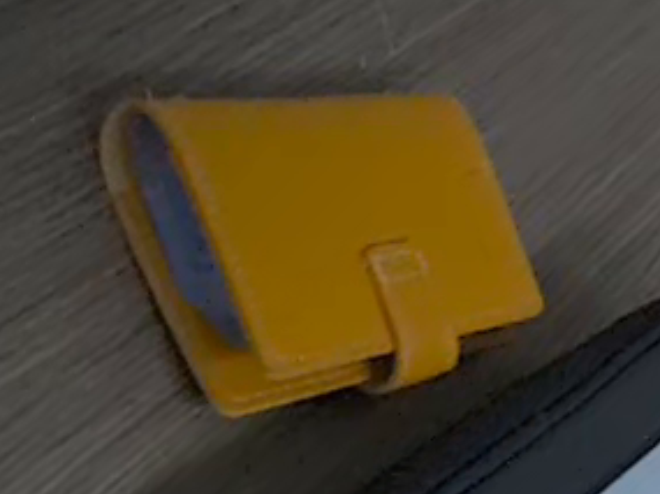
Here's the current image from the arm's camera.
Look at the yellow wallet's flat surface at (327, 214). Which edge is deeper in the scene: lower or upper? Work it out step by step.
Normal (right, down, forward): (0.63, -0.38, -0.68)
Result: Upper.

